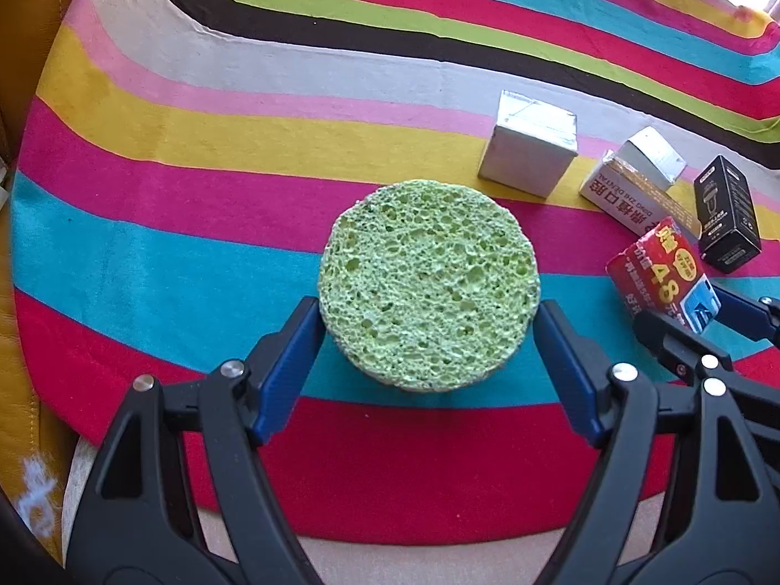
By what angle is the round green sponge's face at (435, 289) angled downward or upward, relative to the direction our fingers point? 45° up
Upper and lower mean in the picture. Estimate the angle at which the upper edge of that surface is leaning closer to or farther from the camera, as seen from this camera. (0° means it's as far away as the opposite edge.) 16° farther
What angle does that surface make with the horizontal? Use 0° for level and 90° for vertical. 6°
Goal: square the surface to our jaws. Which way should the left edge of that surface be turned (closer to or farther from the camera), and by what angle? turn it 3° farther from the camera
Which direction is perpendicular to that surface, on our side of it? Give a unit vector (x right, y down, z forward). x=-0.04, y=-0.27, z=-0.96
